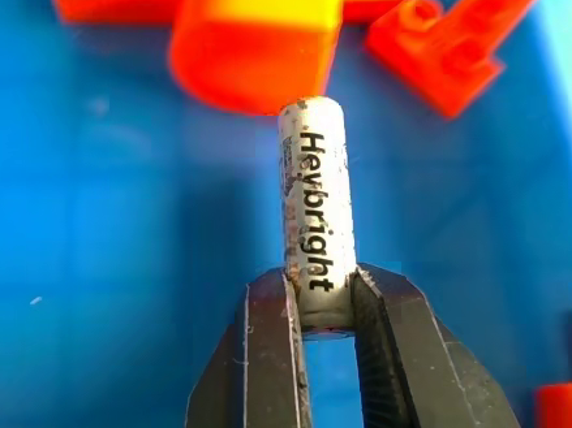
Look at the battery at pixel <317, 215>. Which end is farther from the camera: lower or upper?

the upper end

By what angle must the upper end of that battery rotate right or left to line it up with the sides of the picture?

turn it 3 deg right

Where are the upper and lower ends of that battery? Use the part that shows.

<311, 97> and <322, 330>

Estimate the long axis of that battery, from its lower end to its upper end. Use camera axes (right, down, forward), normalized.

(-0.02, -0.90, 0.43)

